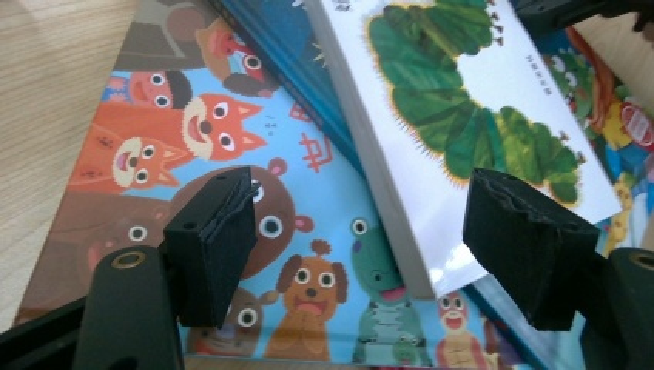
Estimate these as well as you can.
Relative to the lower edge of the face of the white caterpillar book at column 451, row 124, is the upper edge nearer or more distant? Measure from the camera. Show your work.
Normal (right, down, forward): [0.31, -0.30, -0.90]
Result: More distant.
